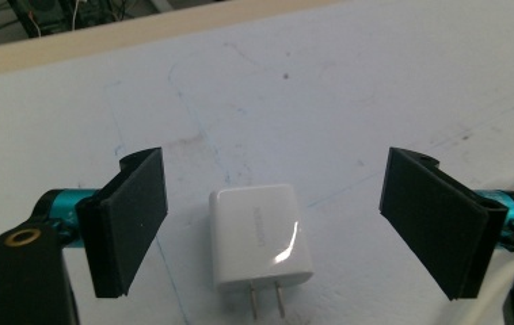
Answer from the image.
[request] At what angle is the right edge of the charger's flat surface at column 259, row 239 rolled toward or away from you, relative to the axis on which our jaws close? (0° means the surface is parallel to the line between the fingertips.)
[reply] 2 degrees away
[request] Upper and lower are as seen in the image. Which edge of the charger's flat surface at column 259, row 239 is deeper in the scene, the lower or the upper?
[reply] upper
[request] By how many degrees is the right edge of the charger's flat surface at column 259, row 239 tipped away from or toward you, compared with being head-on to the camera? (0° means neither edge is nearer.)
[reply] 4 degrees away
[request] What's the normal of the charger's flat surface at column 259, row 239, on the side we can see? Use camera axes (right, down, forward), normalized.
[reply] (0.05, -0.61, -0.79)
